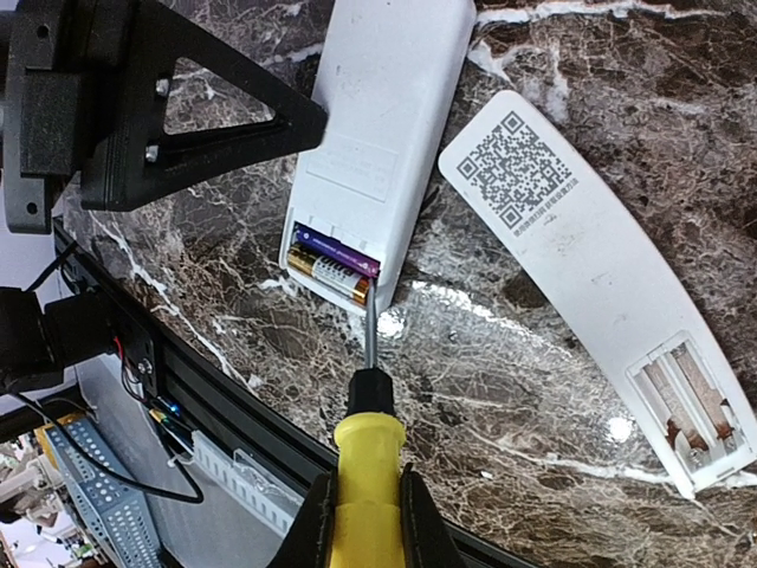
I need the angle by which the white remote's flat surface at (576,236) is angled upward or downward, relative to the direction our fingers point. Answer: 9° up
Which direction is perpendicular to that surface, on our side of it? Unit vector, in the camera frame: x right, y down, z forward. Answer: [-0.50, 0.24, -0.83]
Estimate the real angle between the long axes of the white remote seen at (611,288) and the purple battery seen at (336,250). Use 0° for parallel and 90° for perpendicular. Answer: 29°
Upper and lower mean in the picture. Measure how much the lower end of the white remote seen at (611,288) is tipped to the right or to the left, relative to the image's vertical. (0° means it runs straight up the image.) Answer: 35° right
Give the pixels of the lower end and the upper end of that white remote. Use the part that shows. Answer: (723,480) and (470,119)
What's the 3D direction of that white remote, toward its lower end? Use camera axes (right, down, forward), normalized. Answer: [0.63, 0.77, -0.08]
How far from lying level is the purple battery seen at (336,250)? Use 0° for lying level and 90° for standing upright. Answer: 0°
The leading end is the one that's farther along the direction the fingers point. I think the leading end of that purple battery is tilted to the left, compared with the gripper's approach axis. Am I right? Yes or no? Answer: yes
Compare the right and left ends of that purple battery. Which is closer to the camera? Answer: right
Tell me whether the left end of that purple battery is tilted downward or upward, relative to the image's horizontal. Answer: up
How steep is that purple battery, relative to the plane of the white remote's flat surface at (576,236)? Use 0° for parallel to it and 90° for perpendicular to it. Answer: 1°
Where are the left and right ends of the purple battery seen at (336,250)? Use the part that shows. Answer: (293,229) and (378,272)
